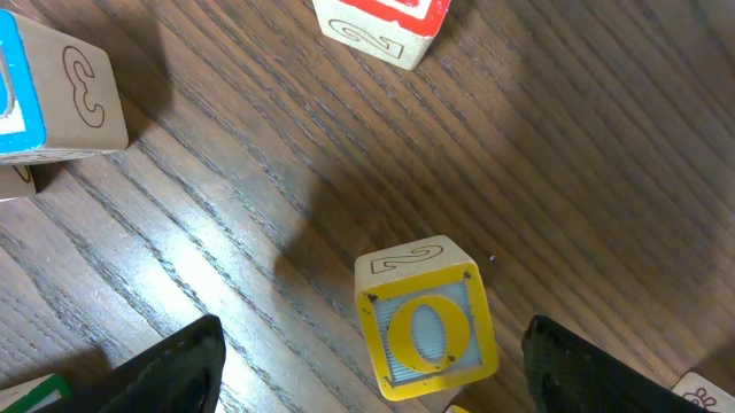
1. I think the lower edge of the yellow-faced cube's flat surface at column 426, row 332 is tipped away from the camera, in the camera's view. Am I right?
Yes.
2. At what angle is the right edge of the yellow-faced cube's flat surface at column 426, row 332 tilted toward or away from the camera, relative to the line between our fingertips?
0°.
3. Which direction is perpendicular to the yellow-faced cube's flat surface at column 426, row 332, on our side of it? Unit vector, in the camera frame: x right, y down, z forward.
(0.00, 0.11, -0.99)
